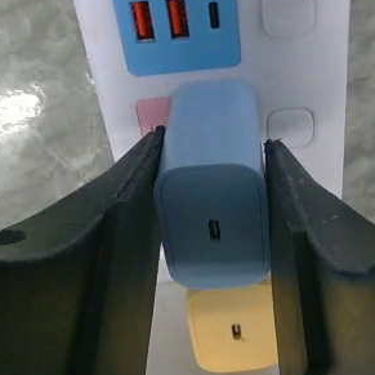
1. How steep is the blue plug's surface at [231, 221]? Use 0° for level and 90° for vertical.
14°
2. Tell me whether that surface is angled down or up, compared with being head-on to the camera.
down
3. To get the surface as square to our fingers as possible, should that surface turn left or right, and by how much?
turn it left by 3°
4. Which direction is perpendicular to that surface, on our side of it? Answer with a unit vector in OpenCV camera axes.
x=-0.05, y=0.59, z=-0.81
